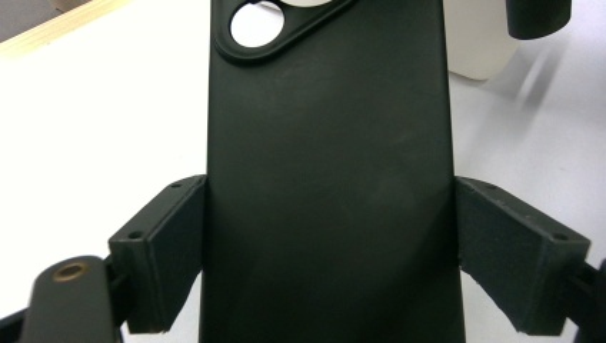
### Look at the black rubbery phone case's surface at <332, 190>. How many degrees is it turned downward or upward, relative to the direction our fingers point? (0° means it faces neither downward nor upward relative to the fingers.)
up by 21 degrees

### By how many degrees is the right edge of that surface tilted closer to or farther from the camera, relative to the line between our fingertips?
closer by 5 degrees

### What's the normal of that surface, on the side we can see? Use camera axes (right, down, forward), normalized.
[-0.08, -0.06, -0.99]

